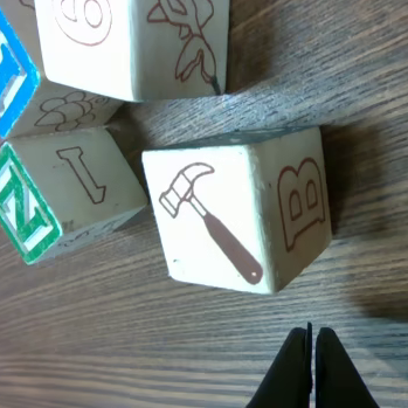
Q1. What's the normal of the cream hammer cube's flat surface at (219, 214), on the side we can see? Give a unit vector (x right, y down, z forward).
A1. [-0.63, 0.30, -0.72]

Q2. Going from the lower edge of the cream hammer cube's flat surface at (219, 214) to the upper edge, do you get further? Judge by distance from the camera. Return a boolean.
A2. False

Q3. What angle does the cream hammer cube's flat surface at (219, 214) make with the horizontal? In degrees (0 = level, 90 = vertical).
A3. 2°

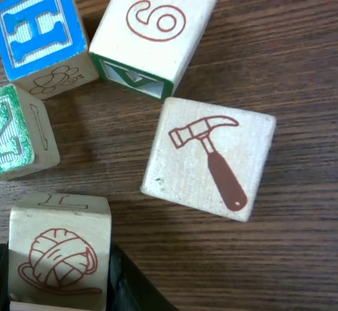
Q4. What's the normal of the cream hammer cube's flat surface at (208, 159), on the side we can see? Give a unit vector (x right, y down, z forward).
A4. [0.07, -0.04, -1.00]

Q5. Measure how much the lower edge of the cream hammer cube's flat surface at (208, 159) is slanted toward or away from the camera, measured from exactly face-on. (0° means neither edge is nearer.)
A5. 1° toward the camera

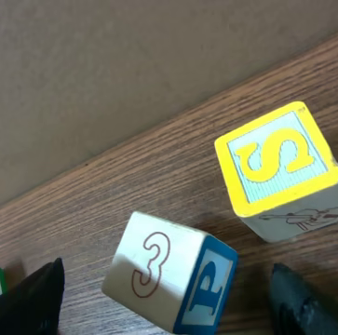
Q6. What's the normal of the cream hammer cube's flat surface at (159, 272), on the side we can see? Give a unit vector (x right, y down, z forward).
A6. [-0.51, -0.43, -0.74]

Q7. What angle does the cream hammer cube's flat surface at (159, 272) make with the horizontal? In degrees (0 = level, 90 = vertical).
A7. 0°

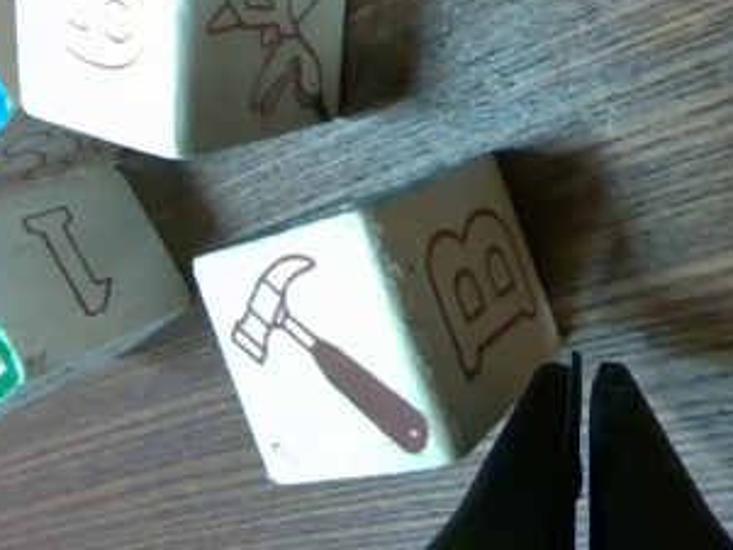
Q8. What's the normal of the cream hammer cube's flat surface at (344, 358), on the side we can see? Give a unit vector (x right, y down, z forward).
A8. [-0.58, 0.33, -0.75]

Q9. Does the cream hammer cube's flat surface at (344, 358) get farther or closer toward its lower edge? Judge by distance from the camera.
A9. Farther

